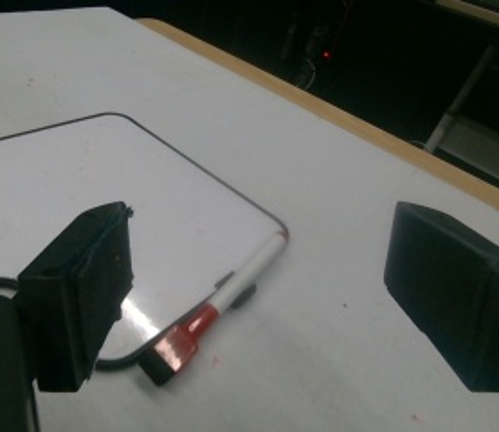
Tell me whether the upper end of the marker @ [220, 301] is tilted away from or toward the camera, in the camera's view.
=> Away.
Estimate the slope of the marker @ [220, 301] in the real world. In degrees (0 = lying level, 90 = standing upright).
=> 2 degrees.
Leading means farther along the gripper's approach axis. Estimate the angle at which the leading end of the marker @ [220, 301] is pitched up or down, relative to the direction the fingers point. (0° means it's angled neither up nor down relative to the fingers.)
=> 12 degrees up.
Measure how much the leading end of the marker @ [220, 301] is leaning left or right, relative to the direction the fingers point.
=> 33 degrees right.
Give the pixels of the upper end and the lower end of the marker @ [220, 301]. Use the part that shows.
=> [286, 232] and [149, 375]
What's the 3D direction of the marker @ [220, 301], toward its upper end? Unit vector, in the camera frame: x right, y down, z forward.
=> (0.50, -0.42, 0.76)
